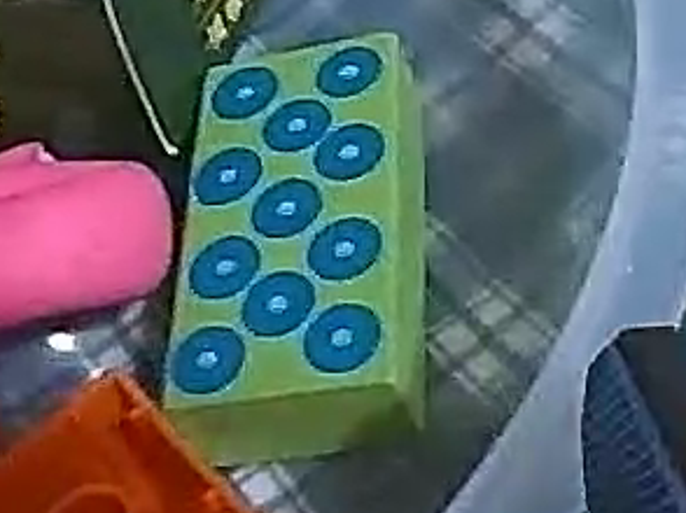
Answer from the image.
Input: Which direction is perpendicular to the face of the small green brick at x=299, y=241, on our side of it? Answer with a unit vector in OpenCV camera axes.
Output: (-0.29, -0.59, -0.75)
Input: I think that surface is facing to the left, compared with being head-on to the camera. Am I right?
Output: Yes.
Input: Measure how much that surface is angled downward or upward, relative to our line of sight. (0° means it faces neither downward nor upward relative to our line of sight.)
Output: 39 degrees upward.
